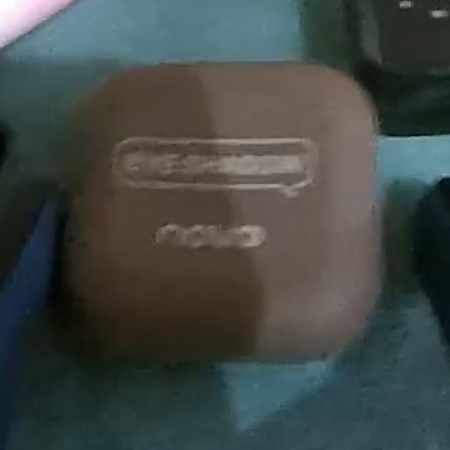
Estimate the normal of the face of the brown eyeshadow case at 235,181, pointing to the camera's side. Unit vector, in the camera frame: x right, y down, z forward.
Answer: [-0.08, -0.34, -0.94]
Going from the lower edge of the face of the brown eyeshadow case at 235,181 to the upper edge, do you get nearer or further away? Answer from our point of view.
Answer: further away
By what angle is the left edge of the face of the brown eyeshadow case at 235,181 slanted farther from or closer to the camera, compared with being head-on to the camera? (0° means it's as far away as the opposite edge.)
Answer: farther by 5 degrees
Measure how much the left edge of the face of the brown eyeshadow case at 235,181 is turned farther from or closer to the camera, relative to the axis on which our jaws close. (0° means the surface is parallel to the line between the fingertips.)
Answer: farther by 4 degrees
